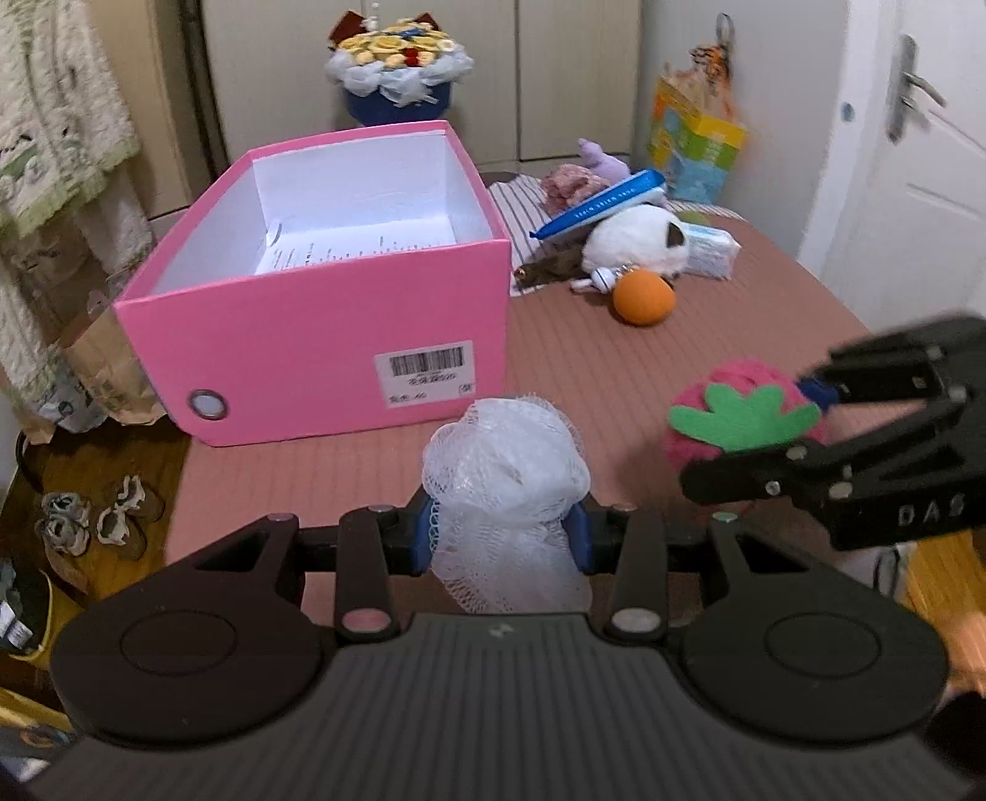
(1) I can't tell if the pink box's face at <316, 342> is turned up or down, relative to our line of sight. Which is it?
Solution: Down
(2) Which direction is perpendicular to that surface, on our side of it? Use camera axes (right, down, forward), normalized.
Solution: x=0.18, y=0.71, z=-0.68
